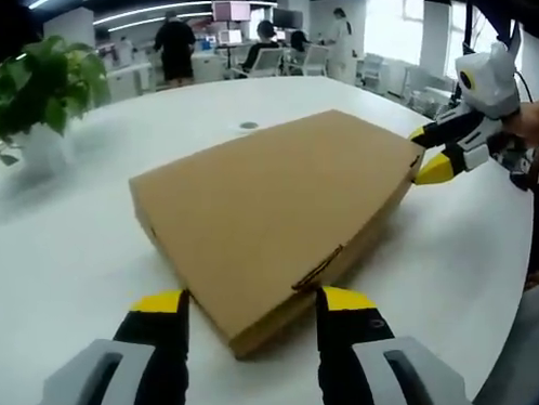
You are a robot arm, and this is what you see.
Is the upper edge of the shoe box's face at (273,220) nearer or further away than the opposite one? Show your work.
Normal (right, down, forward): (0.04, -0.74, -0.67)
Result: further away
